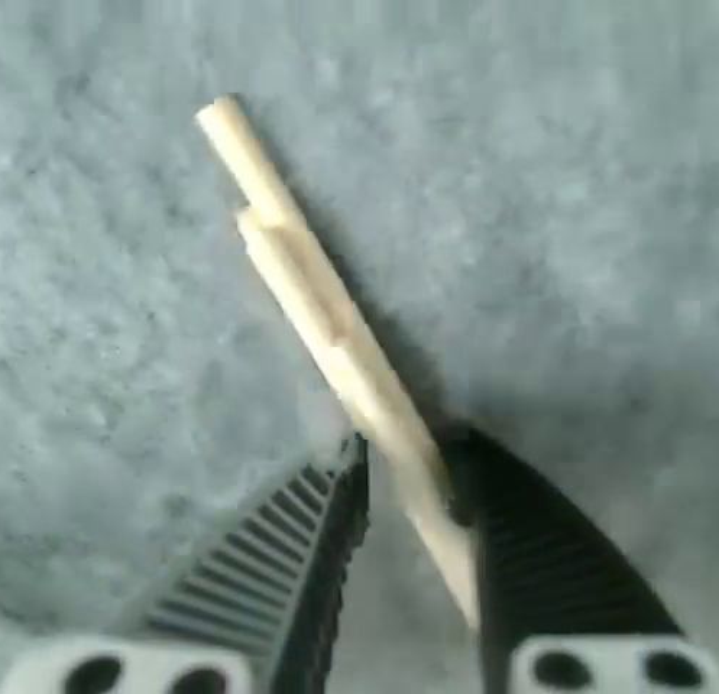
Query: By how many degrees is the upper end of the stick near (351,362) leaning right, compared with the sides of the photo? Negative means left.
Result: -29
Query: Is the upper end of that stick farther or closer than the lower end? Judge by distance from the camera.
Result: Closer.
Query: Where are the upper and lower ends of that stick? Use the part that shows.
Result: (209,104) and (491,617)
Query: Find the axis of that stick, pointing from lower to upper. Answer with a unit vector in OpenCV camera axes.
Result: [-0.44, -0.82, -0.35]
